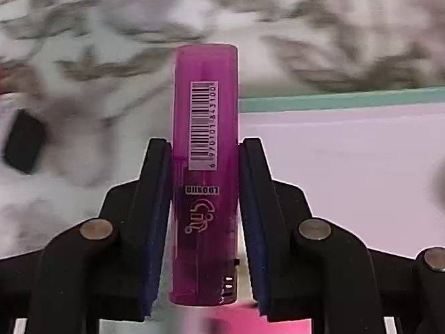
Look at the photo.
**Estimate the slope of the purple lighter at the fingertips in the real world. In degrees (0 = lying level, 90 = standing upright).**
16 degrees

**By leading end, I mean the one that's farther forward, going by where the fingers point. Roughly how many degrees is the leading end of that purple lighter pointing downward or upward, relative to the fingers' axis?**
61 degrees up

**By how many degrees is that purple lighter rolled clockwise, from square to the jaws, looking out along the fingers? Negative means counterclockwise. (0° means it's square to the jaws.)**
0

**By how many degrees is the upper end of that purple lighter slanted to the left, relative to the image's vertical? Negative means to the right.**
0

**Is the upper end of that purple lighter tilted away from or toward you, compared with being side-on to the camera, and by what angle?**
4 degrees toward

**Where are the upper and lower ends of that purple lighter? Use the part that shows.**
(206, 44) and (204, 306)

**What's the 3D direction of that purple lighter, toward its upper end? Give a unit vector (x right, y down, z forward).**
[0.00, -1.00, -0.05]

